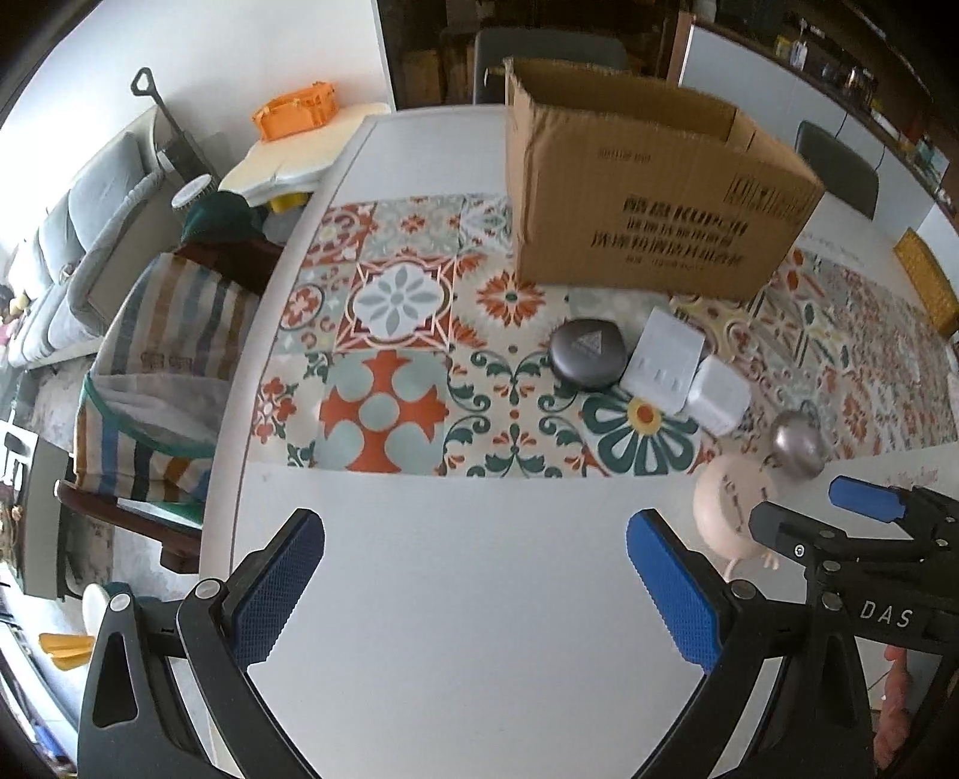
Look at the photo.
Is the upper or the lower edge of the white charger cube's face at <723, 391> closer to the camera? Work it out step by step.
Normal (right, down, forward): [-0.05, -0.43, -0.90]
Result: The lower edge.
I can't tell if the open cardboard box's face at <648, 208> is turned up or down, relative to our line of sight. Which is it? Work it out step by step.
Normal (right, down, forward): [0.03, 0.91, -0.42]
Result: Down.
